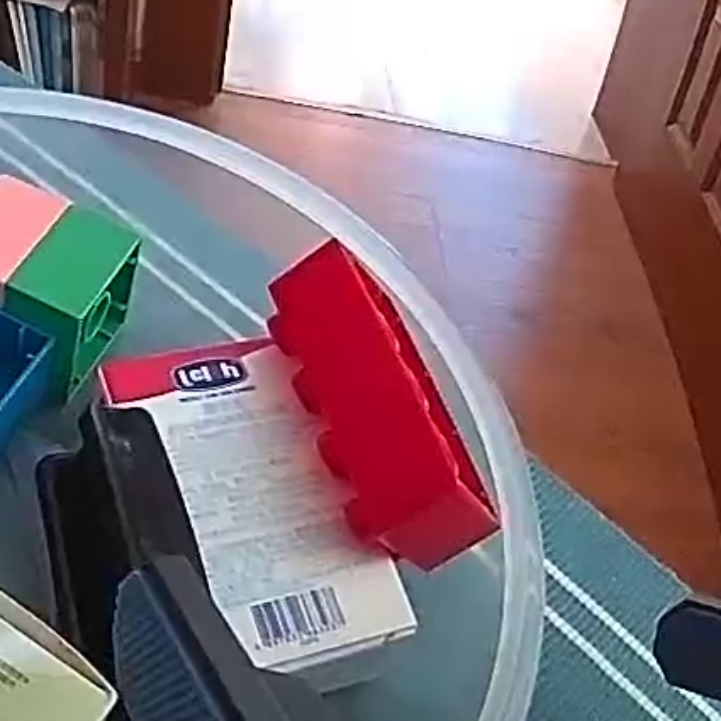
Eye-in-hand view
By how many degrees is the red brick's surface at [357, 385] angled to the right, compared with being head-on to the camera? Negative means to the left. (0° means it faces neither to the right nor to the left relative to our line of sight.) -34
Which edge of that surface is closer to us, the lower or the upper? The lower edge
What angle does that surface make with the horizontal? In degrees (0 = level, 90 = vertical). 59°
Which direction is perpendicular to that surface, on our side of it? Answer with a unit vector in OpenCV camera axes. [-0.55, -0.20, -0.81]
